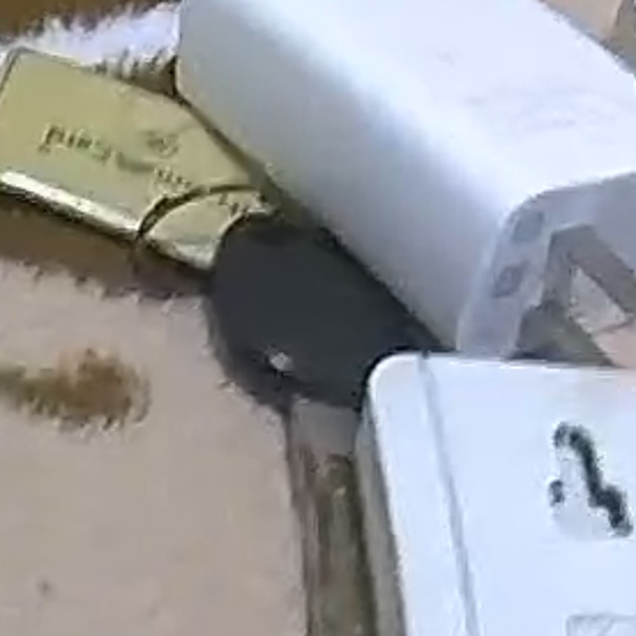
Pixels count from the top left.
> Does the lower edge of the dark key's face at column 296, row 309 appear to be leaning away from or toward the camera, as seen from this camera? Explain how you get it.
Normal (right, down, forward): [0.15, -0.65, -0.74]
Result: toward
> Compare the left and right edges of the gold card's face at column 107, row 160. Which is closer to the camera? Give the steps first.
Normal (right, down, forward): [0.27, -0.65, -0.71]
Result: left
